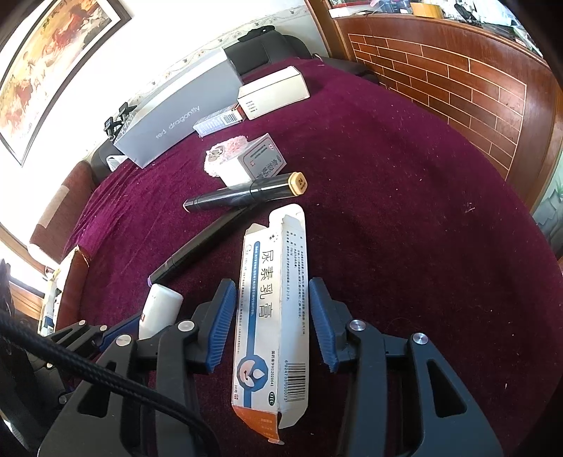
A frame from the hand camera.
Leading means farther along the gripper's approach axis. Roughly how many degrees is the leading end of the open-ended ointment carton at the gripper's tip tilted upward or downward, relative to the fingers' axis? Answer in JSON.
{"direction": "up", "degrees": 40}
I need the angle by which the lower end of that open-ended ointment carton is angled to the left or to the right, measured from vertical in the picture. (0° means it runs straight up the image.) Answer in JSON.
{"direction": "left", "degrees": 3}
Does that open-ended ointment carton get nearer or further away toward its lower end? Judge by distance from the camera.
nearer
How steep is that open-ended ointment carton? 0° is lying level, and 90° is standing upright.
1 degree
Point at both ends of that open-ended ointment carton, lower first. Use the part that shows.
x=265, y=443 and x=277, y=203
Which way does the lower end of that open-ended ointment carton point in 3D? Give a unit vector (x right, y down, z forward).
[-0.02, 0.81, -0.58]
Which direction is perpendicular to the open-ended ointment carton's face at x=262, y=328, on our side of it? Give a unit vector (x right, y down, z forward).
[-0.51, -0.51, -0.69]
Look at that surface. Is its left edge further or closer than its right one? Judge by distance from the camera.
further
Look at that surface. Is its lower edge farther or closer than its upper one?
closer
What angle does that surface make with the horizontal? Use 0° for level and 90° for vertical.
9 degrees
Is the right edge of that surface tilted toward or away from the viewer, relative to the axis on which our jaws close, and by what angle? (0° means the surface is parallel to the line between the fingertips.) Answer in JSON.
{"direction": "toward", "degrees": 33}
